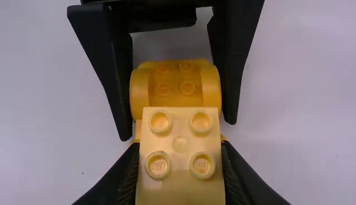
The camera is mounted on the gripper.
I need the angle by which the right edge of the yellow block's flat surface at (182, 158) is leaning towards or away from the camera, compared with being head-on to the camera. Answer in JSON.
{"direction": "none", "degrees": 0}
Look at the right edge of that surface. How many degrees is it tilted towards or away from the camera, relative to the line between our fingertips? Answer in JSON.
{"direction": "none", "degrees": 0}
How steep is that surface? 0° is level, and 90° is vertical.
3°
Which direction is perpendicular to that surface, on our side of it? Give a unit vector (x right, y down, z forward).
x=-0.01, y=-0.29, z=-0.96
